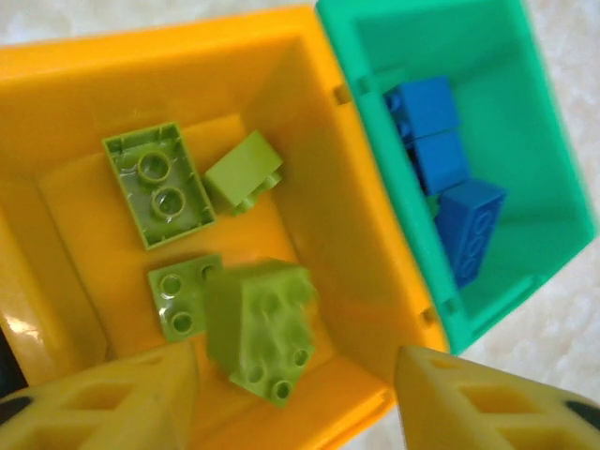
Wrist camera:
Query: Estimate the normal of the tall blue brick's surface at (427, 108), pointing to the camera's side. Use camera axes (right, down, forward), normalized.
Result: x=0.42, y=-0.07, z=-0.91
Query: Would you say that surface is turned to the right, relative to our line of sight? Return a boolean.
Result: true
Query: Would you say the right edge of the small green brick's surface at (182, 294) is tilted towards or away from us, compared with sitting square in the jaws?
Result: away
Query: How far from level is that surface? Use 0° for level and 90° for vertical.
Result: 2°
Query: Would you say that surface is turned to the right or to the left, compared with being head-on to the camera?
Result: right
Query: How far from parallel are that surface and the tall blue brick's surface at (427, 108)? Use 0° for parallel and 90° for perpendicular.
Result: 3°
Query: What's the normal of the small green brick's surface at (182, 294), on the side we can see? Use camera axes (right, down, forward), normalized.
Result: x=0.44, y=-0.11, z=-0.89
